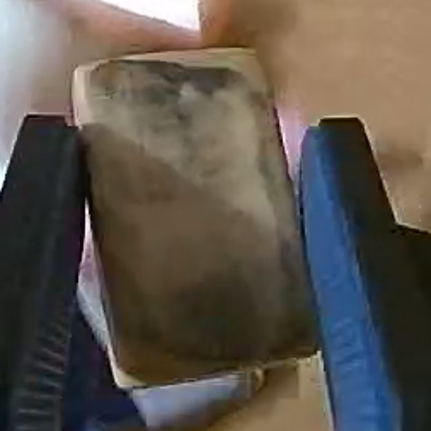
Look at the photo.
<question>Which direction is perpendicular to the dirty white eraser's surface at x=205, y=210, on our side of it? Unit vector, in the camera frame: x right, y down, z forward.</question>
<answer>x=0.09, y=-0.21, z=-0.97</answer>
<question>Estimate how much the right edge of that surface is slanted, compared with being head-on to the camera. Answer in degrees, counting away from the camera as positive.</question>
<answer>5</answer>
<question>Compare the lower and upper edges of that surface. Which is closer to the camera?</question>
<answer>Lower.</answer>
